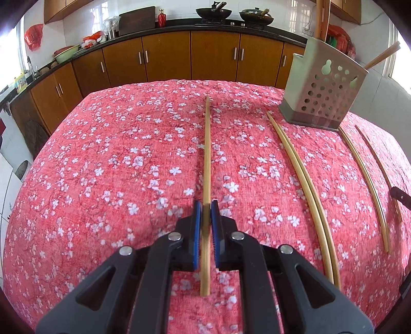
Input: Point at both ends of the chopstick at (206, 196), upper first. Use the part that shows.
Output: (208, 95) and (204, 296)
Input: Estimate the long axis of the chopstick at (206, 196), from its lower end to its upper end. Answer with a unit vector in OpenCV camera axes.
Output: [0.02, -0.77, 0.64]
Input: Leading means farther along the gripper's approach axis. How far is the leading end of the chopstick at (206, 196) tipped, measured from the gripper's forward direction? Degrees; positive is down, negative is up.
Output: -35
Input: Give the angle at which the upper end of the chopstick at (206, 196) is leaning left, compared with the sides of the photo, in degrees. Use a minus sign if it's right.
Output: -1
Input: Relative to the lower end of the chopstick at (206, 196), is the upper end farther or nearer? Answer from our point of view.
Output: farther
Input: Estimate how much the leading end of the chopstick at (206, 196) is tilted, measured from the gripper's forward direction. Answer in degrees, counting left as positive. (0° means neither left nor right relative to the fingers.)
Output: -2
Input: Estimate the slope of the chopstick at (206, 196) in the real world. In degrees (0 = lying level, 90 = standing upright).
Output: 1 degree
